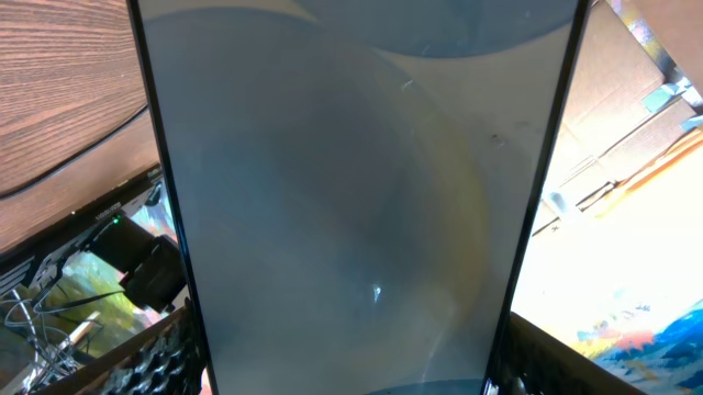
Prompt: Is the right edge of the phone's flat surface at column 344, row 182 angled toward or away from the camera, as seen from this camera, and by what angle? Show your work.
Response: Normal (right, down, forward): [-0.02, 0.38, -0.93]
Result: Toward by 2 degrees.

